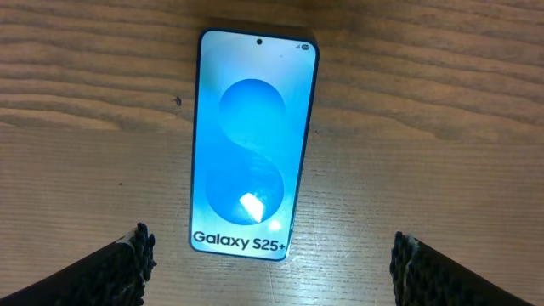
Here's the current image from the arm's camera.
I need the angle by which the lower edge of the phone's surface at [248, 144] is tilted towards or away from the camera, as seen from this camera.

Away from the camera by 13 degrees

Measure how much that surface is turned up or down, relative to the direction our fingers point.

Up by 11 degrees

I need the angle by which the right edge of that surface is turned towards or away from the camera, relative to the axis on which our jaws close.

0 degrees

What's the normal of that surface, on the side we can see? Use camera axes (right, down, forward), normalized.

[-0.02, 0.26, -0.97]

